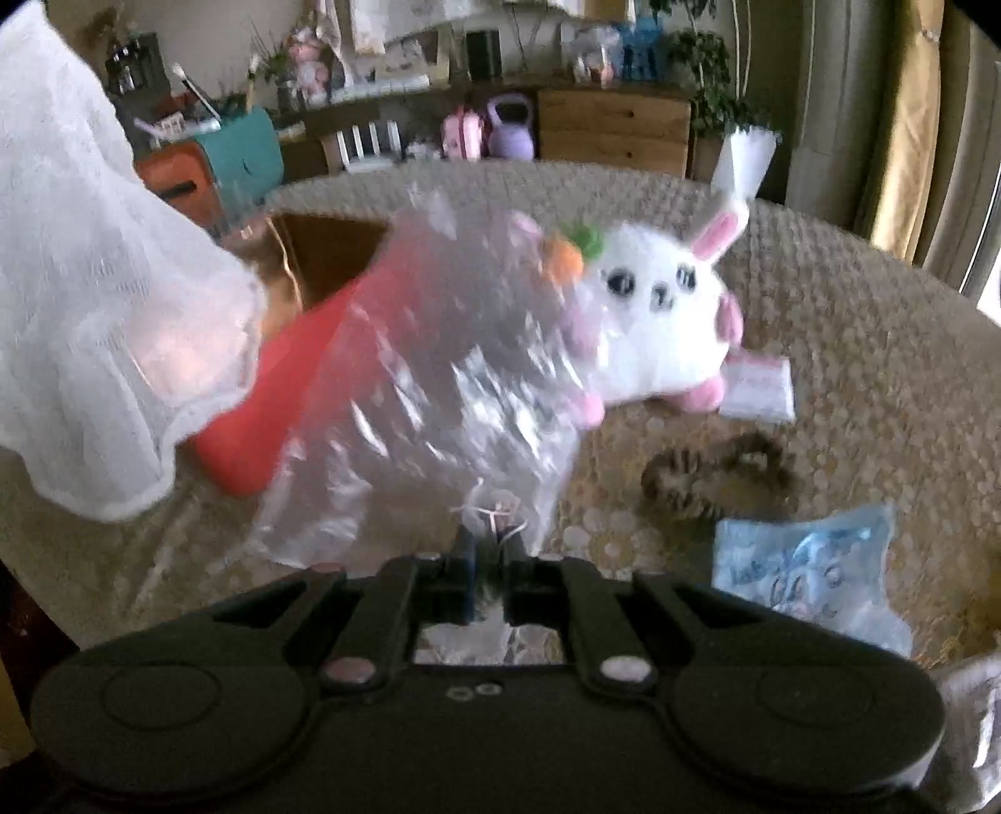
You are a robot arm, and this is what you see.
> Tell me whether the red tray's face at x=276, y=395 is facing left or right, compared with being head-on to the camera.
Right
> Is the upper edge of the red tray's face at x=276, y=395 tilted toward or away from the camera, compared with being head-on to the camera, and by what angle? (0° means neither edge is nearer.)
24° toward
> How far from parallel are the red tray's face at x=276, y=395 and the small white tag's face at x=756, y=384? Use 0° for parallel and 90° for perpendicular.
88°
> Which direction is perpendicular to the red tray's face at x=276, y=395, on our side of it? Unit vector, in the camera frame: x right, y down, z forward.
x=0.82, y=0.37, z=-0.43
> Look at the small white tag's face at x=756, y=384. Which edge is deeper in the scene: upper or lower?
Upper
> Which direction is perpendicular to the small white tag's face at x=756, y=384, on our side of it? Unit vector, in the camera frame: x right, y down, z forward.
x=-0.07, y=-0.64, z=-0.76
